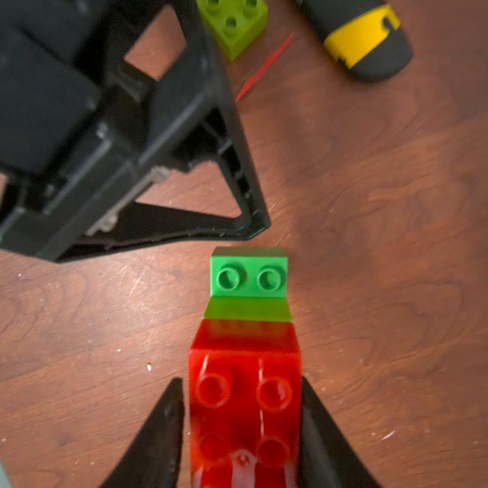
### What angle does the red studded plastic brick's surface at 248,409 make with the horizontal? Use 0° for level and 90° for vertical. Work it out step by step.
Normal (right, down, forward): (-0.05, 0.10, -0.99)
Up: (-0.02, 0.20, -0.98)
Result: 6 degrees

